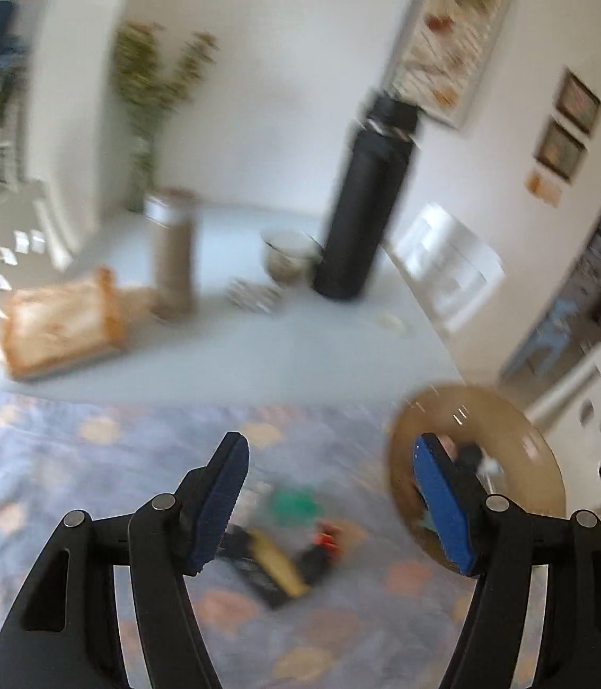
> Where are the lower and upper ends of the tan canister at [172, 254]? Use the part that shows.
[175, 320] and [173, 188]
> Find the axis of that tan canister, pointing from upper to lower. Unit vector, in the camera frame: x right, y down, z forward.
[-0.18, 0.72, 0.67]
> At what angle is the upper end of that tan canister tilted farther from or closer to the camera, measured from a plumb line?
0°
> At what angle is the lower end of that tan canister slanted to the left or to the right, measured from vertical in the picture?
To the right by 1°
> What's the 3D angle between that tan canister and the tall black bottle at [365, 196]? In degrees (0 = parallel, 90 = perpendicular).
3°
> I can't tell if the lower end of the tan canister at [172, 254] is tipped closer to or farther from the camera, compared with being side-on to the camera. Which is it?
Farther from the camera
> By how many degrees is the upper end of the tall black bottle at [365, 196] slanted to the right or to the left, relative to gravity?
To the left by 1°
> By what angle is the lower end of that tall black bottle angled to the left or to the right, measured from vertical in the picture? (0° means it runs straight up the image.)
To the left by 18°
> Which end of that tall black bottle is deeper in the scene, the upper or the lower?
The lower end
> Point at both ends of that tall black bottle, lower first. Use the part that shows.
[333, 300] and [398, 95]
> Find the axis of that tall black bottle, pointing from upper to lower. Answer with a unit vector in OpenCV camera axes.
[-0.19, 0.75, 0.63]
